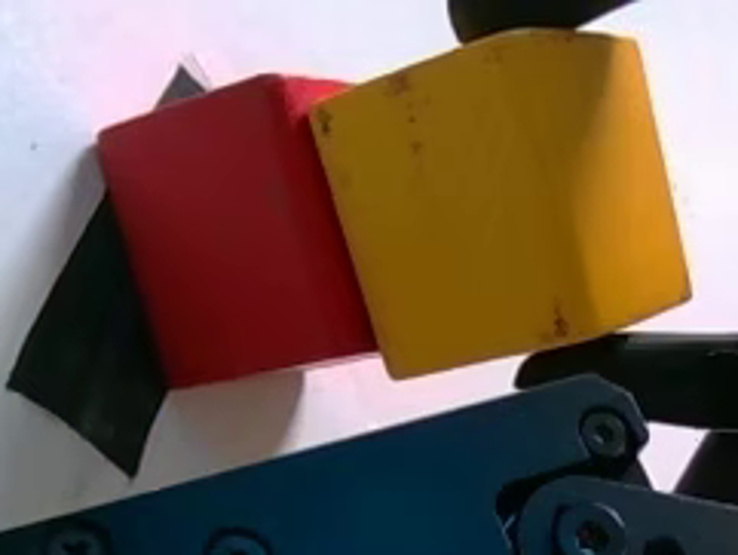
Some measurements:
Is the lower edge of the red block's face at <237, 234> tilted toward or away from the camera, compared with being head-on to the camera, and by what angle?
Away from the camera by 8°.
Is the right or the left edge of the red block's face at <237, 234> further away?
The left edge.
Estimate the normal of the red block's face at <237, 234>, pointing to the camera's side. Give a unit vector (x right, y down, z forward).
(-0.62, 0.11, -0.78)
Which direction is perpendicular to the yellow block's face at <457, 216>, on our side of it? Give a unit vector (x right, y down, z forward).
(-0.53, 0.12, -0.84)
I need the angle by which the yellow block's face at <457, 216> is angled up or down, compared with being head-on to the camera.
Down by 5°.
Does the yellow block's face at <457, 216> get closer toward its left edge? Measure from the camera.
No.
